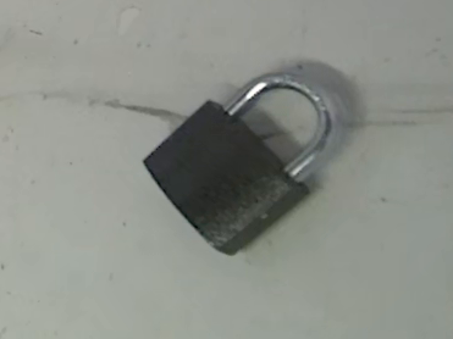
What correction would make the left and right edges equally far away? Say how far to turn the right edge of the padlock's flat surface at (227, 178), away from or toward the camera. turn it 29° away from the camera
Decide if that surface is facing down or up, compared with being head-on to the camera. up
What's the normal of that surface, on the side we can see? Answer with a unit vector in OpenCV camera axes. x=-0.47, y=-0.19, z=-0.86
